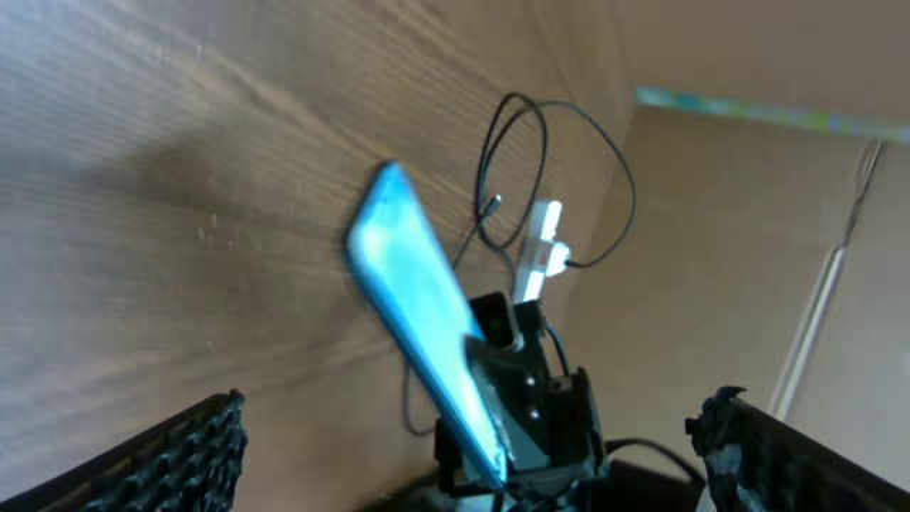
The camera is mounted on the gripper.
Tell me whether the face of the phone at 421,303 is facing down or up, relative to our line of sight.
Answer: Up
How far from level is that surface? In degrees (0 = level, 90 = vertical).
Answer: 36 degrees
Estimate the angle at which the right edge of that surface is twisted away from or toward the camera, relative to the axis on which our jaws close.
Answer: 68 degrees away
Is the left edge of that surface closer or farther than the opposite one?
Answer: Closer
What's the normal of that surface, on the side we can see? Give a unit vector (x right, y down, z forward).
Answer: [0.93, -0.28, -0.24]
